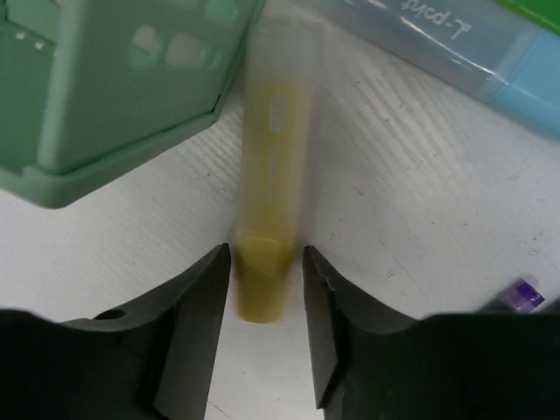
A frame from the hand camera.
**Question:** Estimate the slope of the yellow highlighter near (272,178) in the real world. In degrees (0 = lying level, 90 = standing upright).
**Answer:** 2°

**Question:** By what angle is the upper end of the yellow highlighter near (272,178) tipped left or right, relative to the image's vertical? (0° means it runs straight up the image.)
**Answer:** 6° right

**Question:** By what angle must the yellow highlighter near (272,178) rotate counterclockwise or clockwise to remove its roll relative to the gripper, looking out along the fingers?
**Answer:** turn it 7° counterclockwise

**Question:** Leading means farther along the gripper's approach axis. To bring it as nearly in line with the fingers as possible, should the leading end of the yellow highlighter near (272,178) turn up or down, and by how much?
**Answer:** turn it 61° down

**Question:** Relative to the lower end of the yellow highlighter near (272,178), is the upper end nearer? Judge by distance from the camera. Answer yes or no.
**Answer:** yes

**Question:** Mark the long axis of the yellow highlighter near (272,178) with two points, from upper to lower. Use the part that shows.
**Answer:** (289,22) and (256,322)

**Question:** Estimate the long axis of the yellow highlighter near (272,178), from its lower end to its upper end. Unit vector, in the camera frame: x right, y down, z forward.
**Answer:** [0.11, -0.93, -0.36]

